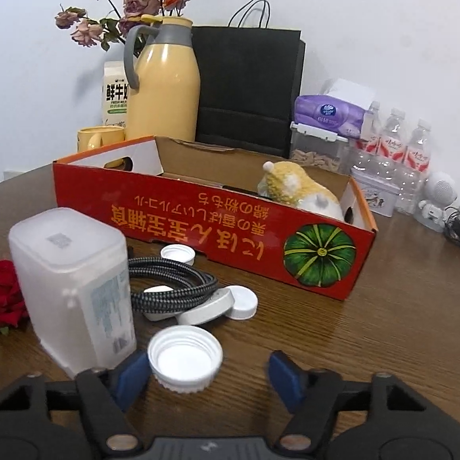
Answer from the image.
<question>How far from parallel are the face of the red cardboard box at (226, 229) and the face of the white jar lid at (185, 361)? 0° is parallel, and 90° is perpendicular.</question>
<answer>47°</answer>
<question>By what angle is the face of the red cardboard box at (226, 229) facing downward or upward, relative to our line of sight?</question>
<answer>down by 25°</answer>
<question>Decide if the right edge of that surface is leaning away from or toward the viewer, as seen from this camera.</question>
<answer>toward</answer>
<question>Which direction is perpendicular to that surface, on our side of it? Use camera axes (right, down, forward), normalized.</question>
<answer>[-0.30, 0.41, -0.86]</answer>
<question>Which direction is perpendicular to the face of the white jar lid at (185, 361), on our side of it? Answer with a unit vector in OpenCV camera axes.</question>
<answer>[0.20, -0.21, -0.96]</answer>
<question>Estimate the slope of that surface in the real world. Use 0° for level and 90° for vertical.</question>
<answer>52°</answer>
